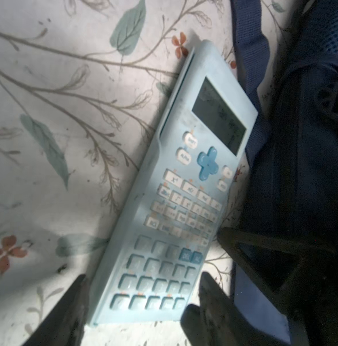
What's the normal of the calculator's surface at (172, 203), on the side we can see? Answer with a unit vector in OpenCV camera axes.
(0.64, 0.15, -0.75)
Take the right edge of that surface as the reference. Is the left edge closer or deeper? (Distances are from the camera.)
closer
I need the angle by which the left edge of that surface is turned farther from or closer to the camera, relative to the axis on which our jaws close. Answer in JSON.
{"direction": "closer", "degrees": 32}
